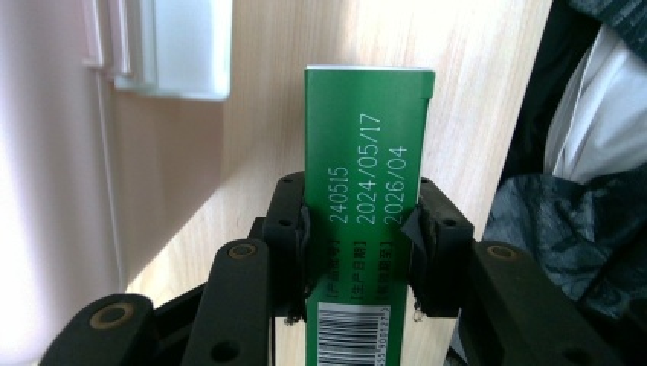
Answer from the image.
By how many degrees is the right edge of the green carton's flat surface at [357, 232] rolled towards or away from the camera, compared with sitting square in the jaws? towards the camera by 2°
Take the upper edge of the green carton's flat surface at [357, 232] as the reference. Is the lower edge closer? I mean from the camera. no
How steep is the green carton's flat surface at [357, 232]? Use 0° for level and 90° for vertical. 3°
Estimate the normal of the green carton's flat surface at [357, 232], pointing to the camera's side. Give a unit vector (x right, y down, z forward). x=-0.03, y=0.26, z=-0.96
